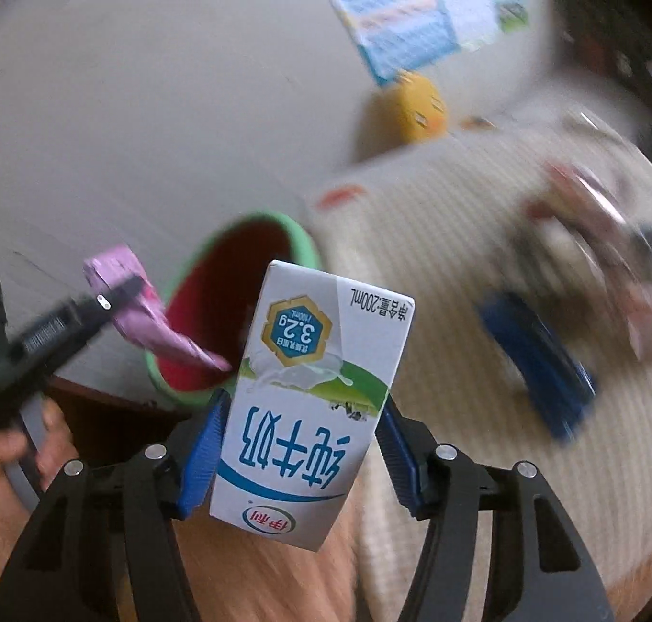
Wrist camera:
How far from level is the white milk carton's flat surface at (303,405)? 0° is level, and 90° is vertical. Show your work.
Normal (right, down, forward): [-0.05, -0.03, -1.00]
Up: [-0.39, -0.42, -0.82]
Result: 32 degrees
